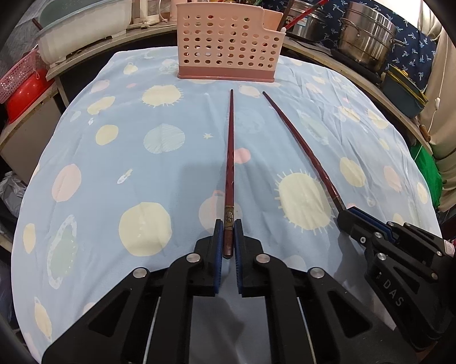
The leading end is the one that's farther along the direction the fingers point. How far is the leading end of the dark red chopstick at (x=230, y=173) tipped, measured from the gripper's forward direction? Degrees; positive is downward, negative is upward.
-39
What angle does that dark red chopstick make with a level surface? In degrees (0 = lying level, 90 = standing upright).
1 degree
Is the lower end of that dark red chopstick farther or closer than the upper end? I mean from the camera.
closer
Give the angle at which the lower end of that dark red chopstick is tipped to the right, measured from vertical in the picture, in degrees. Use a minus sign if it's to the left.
-1
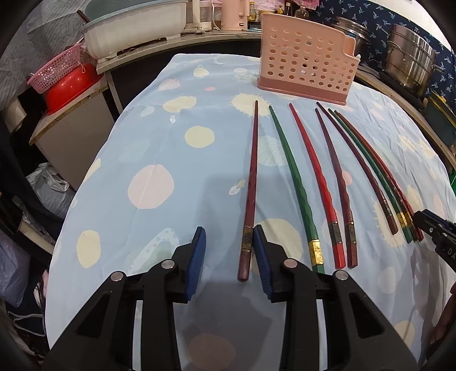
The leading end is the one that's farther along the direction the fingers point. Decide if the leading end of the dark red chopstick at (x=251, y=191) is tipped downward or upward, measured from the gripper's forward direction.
up
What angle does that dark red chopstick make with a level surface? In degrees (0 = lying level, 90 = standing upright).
1 degree
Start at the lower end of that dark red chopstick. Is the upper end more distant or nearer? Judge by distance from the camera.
more distant
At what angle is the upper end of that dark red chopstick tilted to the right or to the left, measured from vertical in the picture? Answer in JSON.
{"direction": "right", "degrees": 5}
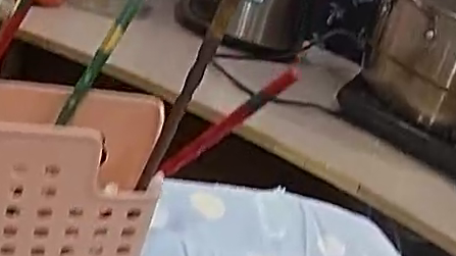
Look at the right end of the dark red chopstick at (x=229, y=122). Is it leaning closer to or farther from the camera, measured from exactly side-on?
closer
